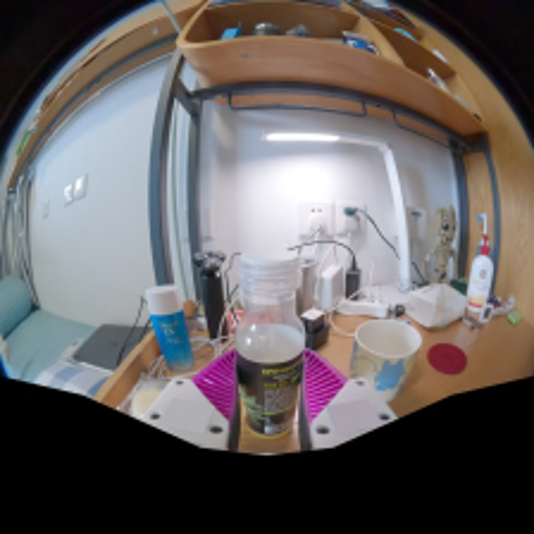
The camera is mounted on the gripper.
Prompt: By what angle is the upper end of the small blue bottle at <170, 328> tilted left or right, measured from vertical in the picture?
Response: left by 15 degrees

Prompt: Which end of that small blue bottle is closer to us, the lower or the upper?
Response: the upper end

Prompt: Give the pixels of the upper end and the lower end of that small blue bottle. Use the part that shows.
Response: <160, 285> and <182, 370>

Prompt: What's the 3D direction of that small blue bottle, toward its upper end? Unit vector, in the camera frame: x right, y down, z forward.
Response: (-0.04, -0.97, -0.25)

